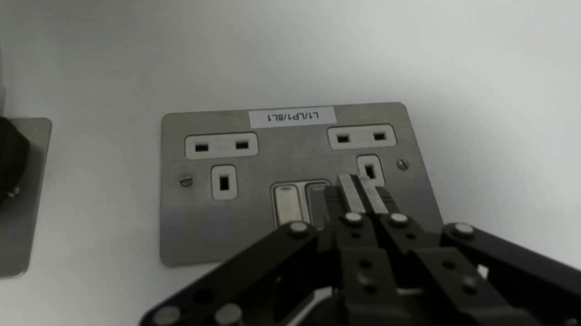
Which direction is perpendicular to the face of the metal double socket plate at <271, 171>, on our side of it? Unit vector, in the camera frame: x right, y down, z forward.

(0.11, -0.43, -0.89)

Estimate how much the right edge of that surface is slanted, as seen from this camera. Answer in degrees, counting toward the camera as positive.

-4

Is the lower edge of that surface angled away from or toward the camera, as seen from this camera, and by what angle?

toward the camera by 24 degrees

